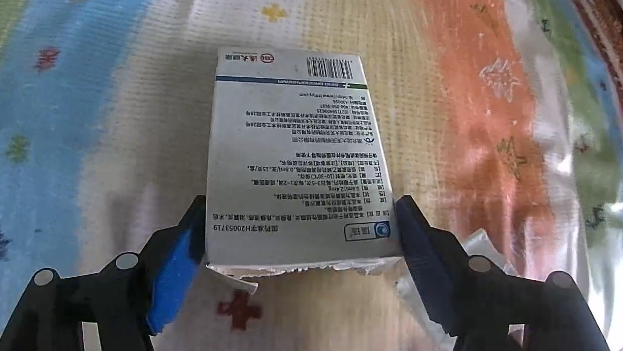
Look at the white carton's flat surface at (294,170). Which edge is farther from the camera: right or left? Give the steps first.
Normal (right, down, forward): (0.21, -0.39, -0.90)
Result: The right edge.
